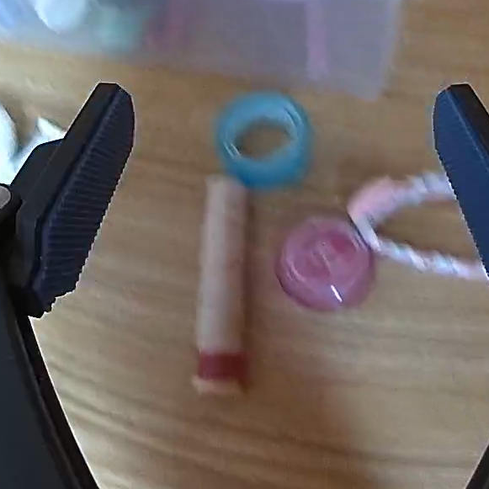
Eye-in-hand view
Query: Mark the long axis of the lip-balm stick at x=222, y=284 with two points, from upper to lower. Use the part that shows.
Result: x=225, y=174 and x=220, y=391
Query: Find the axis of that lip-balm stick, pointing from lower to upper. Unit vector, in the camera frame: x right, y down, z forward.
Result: x=0.01, y=-0.94, z=0.34
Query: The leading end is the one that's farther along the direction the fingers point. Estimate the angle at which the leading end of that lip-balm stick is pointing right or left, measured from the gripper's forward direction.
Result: left by 2°
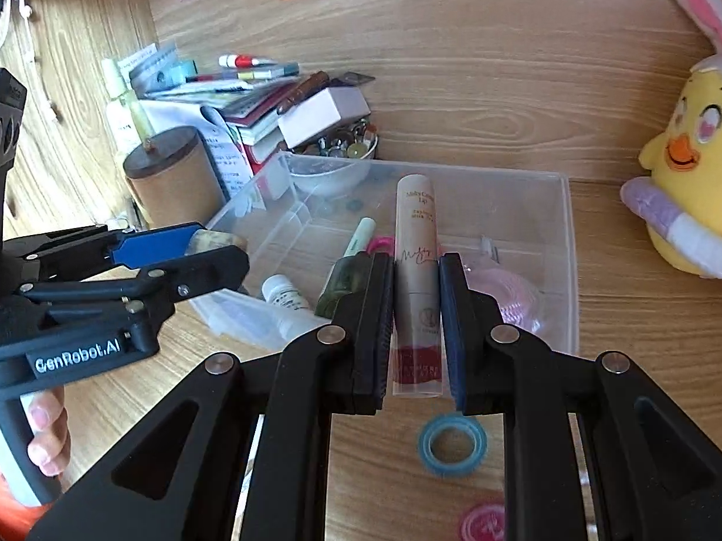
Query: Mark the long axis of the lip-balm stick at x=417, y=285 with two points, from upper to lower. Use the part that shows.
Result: x=416, y=174 and x=418, y=395
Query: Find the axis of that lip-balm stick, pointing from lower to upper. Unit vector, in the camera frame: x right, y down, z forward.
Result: x=0.08, y=-0.89, z=0.44
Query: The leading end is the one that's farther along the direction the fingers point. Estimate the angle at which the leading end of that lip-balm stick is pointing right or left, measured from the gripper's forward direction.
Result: 0°
